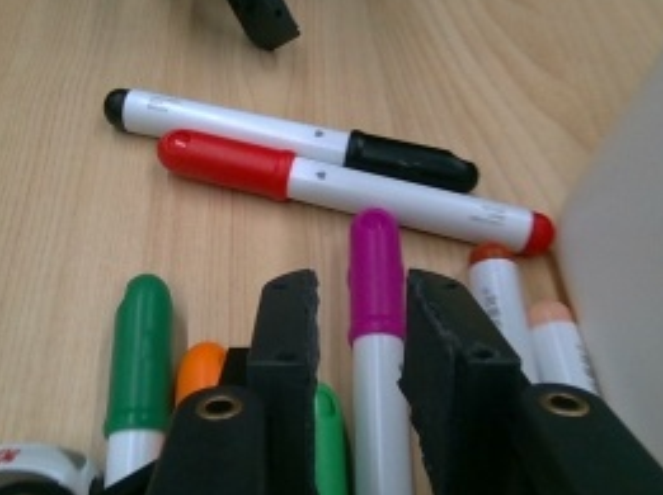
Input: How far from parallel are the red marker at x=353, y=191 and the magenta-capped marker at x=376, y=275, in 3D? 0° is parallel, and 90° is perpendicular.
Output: 81 degrees
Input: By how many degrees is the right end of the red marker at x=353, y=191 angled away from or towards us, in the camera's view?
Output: 0 degrees
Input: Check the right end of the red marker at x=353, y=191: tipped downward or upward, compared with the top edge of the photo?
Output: down
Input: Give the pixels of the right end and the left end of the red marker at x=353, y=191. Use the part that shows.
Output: x=553, y=236 and x=158, y=147
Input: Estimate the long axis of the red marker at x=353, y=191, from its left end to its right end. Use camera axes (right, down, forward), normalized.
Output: (0.97, 0.22, -0.01)
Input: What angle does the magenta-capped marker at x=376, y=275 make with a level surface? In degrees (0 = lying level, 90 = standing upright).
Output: 1 degree
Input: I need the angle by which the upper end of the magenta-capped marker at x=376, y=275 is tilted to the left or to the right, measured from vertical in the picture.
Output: 0 degrees
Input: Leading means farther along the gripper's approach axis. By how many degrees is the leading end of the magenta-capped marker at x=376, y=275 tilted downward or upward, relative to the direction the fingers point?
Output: up by 42 degrees
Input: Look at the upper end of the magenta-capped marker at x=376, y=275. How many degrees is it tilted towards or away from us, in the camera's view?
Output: away by 31 degrees
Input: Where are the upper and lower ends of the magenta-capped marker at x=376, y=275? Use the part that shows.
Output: x=376, y=209 and x=376, y=341
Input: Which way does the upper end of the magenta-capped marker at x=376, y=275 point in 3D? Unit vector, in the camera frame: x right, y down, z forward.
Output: (0.04, -0.83, 0.55)
